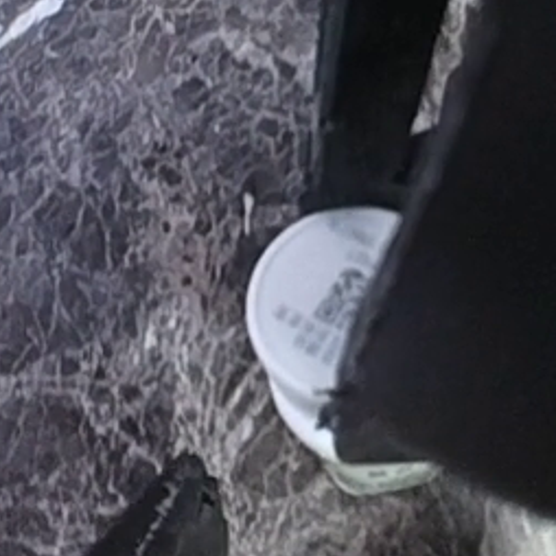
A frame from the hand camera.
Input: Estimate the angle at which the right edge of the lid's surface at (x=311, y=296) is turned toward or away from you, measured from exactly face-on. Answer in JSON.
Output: {"direction": "toward", "degrees": 10}
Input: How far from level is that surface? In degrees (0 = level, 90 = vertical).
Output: 9°
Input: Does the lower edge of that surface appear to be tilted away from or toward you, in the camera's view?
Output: toward
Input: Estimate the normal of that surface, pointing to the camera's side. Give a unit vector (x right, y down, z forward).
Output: [-0.20, -0.37, -0.91]
